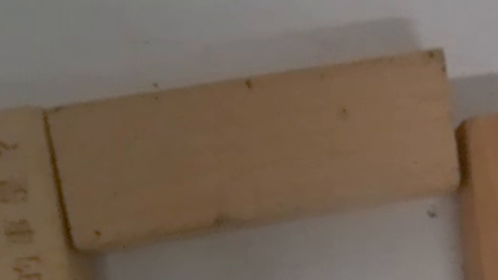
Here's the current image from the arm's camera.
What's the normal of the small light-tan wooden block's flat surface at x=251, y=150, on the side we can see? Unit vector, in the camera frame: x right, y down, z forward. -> x=-0.11, y=-0.20, z=-0.97
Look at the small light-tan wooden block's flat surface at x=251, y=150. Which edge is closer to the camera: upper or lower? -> lower
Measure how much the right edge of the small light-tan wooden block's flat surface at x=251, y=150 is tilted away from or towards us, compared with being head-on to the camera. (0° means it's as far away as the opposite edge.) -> 6° towards
